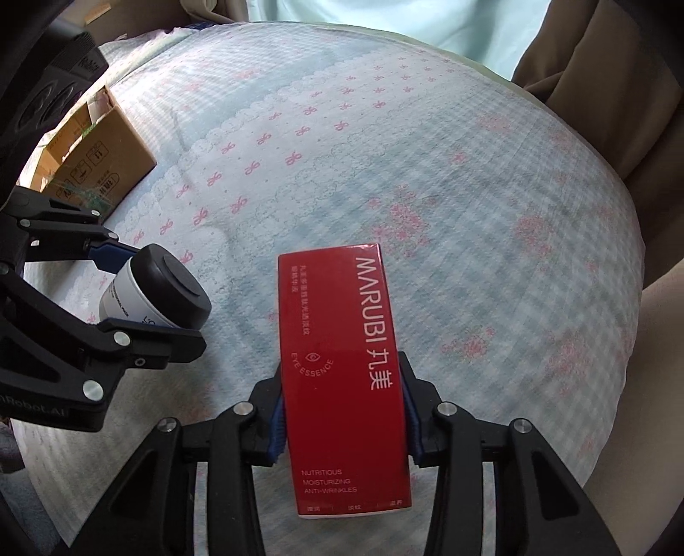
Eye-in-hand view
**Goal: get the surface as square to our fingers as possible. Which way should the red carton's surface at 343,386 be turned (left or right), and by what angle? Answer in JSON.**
{"turn": "right", "degrees": 5}

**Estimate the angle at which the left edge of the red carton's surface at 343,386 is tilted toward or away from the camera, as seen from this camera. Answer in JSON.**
{"direction": "away", "degrees": 4}

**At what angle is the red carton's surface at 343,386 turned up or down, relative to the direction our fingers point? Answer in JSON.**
{"direction": "up", "degrees": 32}

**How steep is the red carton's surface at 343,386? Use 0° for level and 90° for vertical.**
2°

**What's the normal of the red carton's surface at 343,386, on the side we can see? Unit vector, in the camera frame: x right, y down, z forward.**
(-0.08, -0.35, -0.93)

